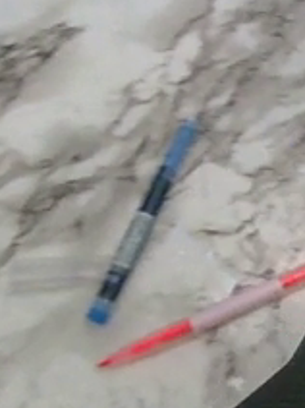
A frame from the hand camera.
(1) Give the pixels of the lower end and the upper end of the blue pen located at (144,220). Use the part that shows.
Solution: (94,323) and (192,121)
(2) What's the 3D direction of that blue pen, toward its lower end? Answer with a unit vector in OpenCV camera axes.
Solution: x=-0.40, y=0.85, z=-0.34
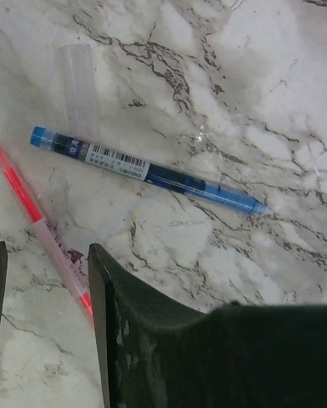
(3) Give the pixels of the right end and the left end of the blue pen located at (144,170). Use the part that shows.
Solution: (271,212) and (32,133)
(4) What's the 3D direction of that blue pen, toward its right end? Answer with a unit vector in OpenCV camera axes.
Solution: x=0.91, y=0.32, z=0.25
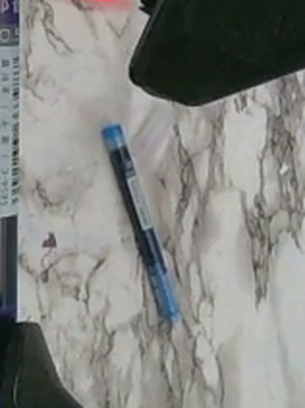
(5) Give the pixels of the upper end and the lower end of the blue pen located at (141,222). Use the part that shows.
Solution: (110,124) and (173,321)
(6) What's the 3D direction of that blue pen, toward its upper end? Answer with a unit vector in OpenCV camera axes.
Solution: x=-0.29, y=-0.91, z=-0.29
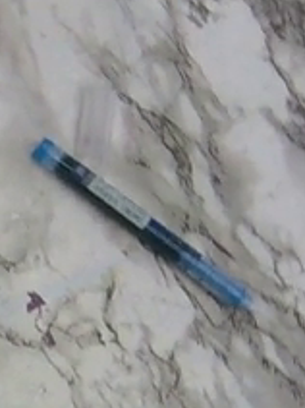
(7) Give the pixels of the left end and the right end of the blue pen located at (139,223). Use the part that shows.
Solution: (38,144) and (247,307)
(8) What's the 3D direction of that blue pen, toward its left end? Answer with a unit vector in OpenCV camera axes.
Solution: x=-0.75, y=-0.63, z=-0.21
